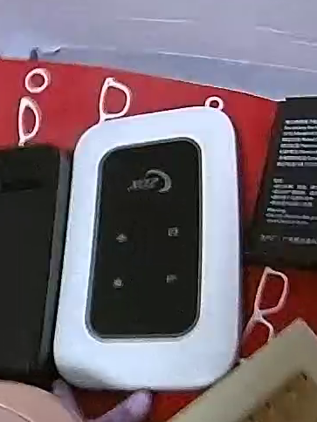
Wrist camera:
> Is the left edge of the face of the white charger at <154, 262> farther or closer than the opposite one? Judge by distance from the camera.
Farther.
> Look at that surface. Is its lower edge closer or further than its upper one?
Closer.
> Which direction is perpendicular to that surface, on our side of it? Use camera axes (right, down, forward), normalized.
[-0.27, -0.49, -0.83]
